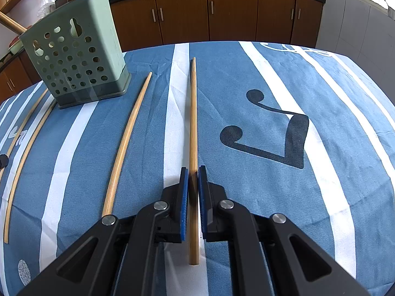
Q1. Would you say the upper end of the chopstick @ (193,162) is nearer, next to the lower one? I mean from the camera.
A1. No.

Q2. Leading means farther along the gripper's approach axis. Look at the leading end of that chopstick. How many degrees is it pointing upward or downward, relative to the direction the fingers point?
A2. Upward by 36°.

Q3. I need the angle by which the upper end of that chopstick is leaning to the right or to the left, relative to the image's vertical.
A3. 0°.

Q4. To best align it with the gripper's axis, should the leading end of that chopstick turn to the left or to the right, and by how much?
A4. 0°.

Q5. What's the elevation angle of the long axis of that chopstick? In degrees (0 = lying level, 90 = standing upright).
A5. 1°.

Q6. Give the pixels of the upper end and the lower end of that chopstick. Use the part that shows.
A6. (193,57) and (193,265)

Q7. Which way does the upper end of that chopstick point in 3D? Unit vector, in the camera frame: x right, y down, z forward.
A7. [-0.01, -0.83, 0.55]

